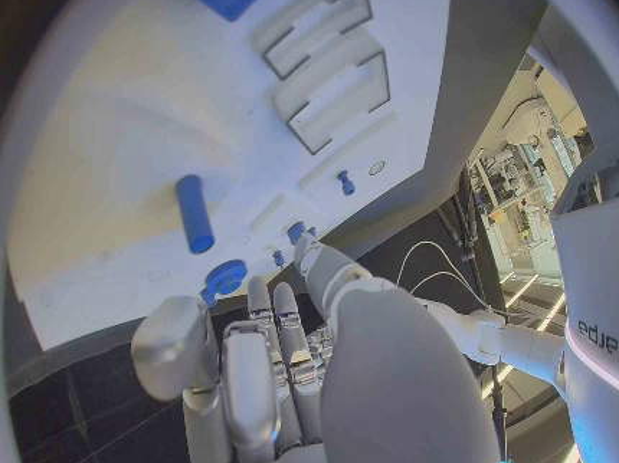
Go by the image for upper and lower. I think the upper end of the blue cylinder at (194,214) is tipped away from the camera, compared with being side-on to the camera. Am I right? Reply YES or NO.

YES

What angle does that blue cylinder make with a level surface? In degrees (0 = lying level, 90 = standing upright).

88°

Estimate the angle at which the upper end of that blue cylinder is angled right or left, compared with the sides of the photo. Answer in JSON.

{"direction": "left", "degrees": 14}

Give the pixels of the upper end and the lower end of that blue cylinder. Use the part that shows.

(185,176) and (204,251)

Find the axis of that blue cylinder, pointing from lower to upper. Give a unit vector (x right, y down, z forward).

[-0.45, -0.82, 0.35]

